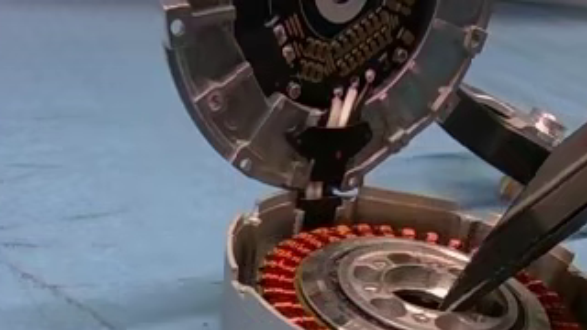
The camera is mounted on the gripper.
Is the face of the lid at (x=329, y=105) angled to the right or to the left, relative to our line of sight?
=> right
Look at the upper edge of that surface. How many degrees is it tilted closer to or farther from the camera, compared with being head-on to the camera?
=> closer by 14 degrees
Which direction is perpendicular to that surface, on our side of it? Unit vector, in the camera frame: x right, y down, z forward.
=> (0.44, 0.27, -0.86)
